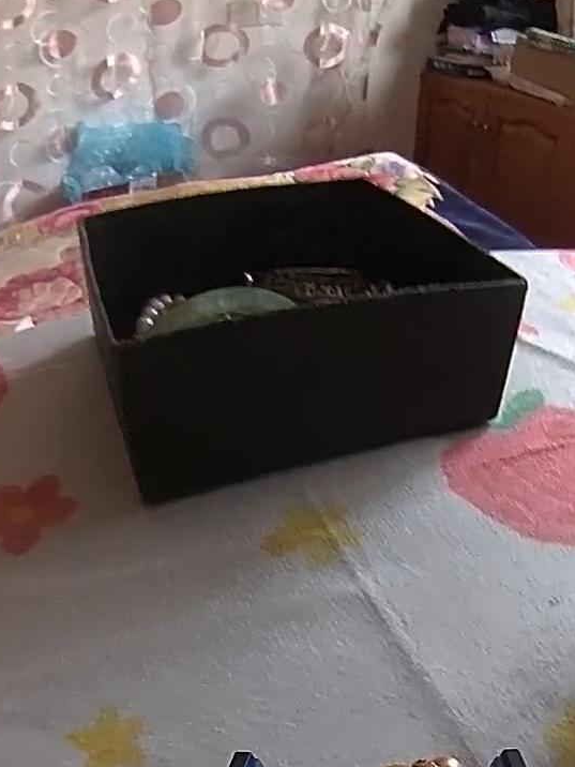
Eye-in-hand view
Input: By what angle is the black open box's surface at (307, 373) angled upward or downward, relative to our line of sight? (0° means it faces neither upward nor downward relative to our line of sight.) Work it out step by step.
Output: Normal (right, down, forward): [0.34, 0.51, -0.79]
Result: down by 33°
